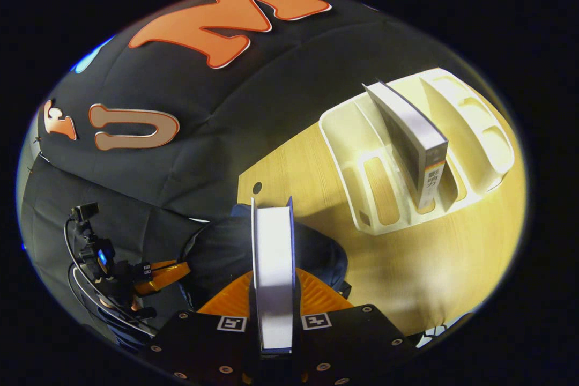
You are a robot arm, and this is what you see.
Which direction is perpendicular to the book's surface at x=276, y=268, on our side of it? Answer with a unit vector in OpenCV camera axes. [0.08, -0.37, -0.92]
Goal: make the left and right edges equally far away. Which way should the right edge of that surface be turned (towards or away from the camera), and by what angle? turn it towards the camera by 1 degree
